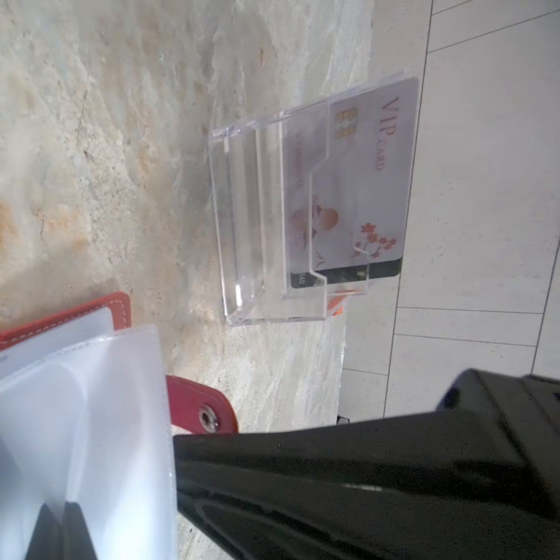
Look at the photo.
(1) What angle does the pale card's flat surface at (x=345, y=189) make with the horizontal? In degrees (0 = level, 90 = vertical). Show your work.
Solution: Normal (right, down, forward): (0.23, 0.27, -0.94)
Up: (0.96, 0.04, -0.27)
Result: 61°.
